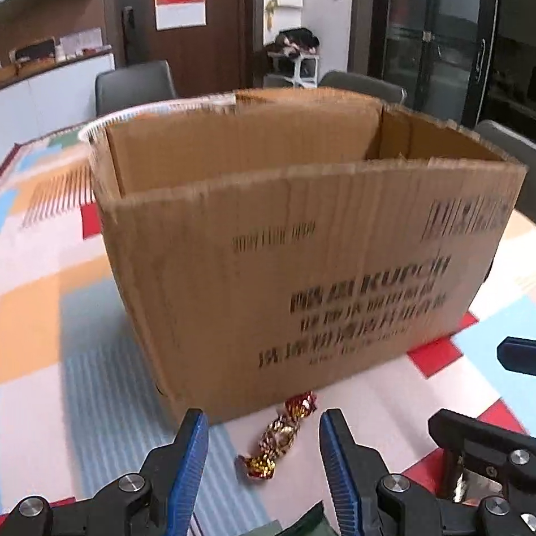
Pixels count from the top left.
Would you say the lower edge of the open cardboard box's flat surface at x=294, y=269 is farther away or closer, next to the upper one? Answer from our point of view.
Farther away
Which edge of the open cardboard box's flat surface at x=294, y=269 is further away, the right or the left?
Right
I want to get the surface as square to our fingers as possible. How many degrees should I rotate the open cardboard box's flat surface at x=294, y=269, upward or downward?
Turn it up by 33 degrees
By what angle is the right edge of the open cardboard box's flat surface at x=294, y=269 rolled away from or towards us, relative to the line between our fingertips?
Away by 21 degrees
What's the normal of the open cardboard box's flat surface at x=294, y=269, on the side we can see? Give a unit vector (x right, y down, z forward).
(0.38, 0.57, -0.73)
